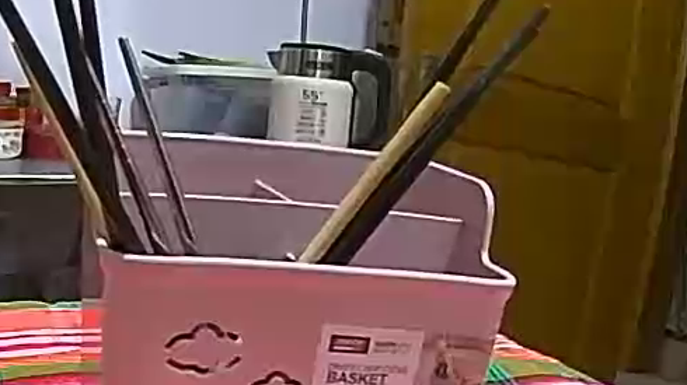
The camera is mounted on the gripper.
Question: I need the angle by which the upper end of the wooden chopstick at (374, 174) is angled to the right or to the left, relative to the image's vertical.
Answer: Right by 39°

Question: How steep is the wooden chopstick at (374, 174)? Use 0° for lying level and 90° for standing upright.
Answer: 60°

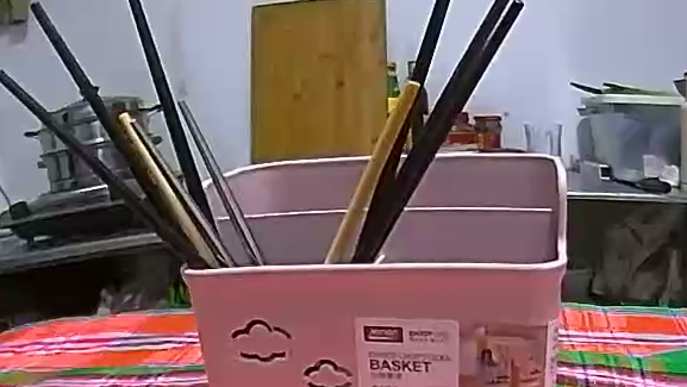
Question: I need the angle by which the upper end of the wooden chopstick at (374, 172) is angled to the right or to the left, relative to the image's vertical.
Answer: Right by 24°

